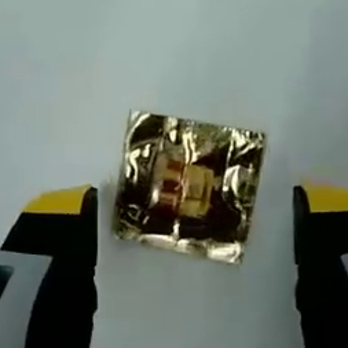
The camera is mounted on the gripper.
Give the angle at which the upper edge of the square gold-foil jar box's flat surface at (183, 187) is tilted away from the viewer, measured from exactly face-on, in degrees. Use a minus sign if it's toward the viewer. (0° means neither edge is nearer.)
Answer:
-8
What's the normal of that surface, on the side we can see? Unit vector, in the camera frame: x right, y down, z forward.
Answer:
[-0.11, 0.09, -0.99]
